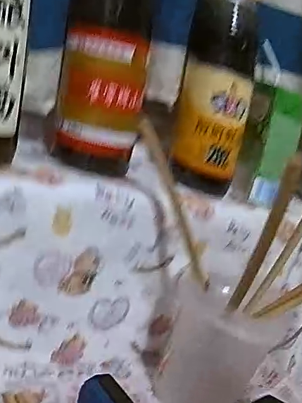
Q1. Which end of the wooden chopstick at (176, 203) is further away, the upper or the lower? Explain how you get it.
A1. Ends: upper (141, 118); lower (203, 291)
Axis, lower to upper (right, down, forward): (-0.35, -0.87, -0.35)
Result: The lower end

